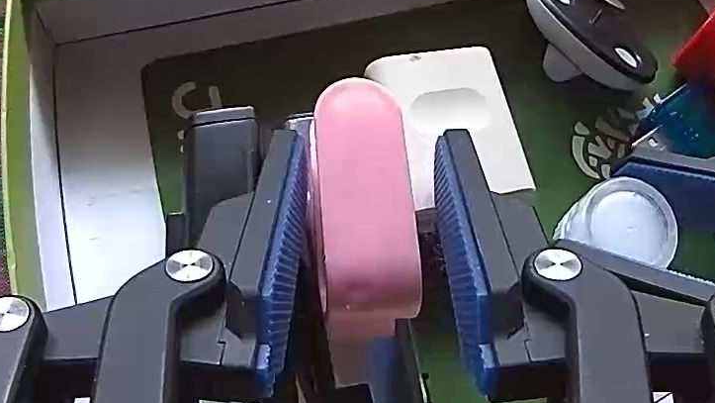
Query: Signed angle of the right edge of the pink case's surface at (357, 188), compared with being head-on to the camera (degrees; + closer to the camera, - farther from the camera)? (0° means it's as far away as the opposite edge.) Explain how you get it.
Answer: Normal (right, down, forward): [0.01, -0.18, -0.98]
Result: -1
